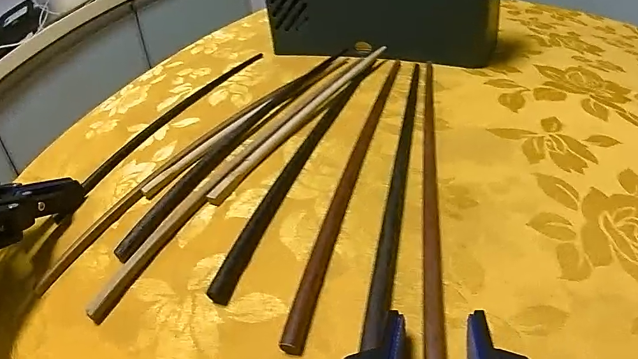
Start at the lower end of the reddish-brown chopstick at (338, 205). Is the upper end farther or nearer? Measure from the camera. Farther
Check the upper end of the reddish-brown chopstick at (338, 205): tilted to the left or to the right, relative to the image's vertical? Right
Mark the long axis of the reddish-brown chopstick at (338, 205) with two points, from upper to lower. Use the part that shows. (398, 61) and (288, 353)
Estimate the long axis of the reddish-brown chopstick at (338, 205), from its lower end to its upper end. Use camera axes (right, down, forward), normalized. x=0.29, y=-0.60, z=0.75
